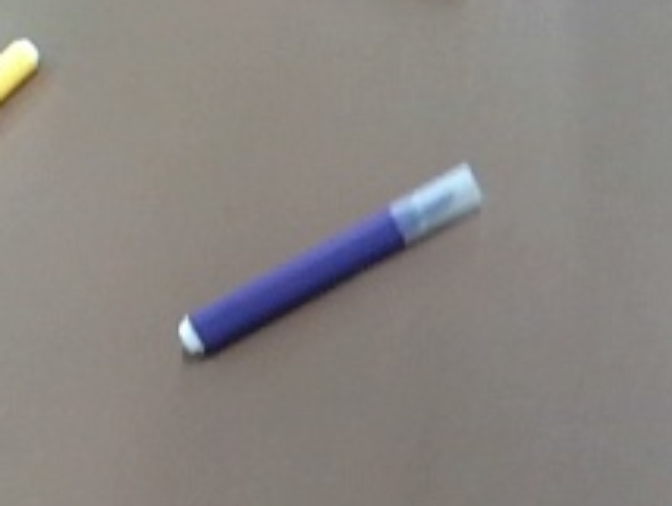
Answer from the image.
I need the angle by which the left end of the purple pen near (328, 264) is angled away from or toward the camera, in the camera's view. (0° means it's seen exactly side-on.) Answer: 4° toward the camera
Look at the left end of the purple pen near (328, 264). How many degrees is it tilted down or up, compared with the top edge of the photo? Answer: 29° down
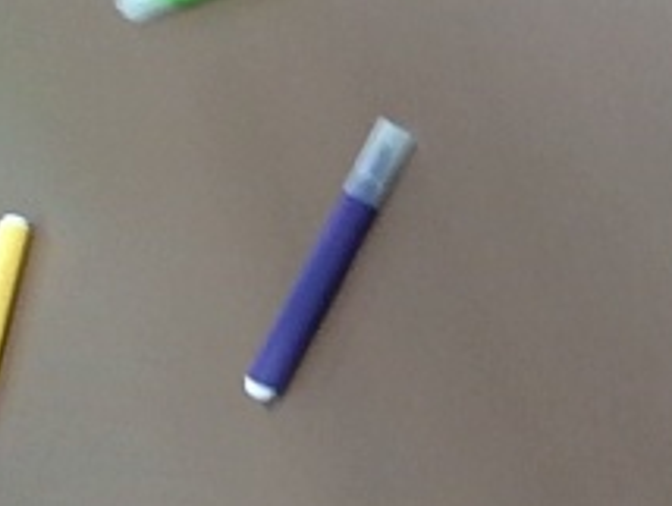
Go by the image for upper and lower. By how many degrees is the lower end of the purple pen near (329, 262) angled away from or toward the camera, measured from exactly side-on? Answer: 5° away from the camera
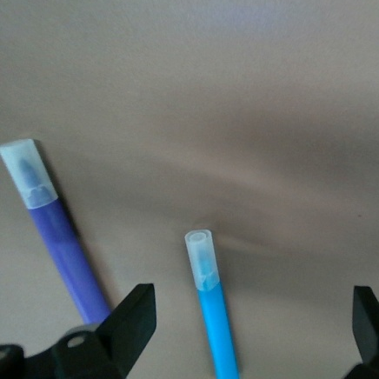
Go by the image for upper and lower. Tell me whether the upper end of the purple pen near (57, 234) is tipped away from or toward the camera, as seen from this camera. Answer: Toward the camera
